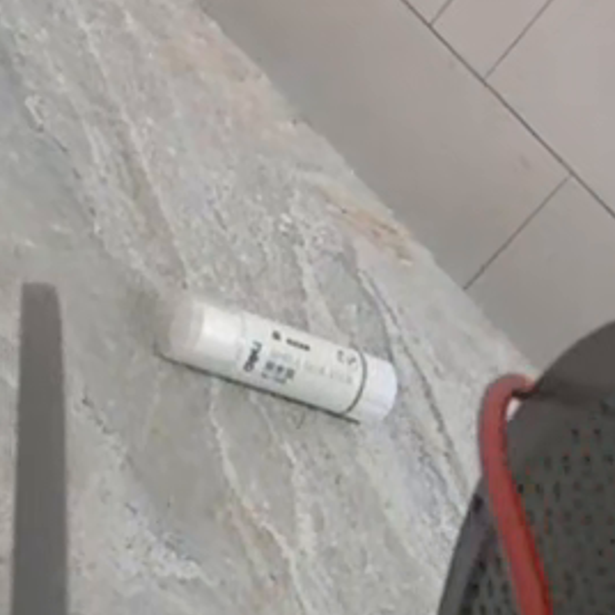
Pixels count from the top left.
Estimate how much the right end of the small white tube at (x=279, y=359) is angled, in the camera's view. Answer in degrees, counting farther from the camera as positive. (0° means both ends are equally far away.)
29
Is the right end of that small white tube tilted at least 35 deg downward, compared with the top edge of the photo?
no
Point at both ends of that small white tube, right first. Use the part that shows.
(x=397, y=397) and (x=165, y=322)
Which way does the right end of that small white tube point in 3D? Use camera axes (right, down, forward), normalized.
[0.83, 0.26, 0.49]
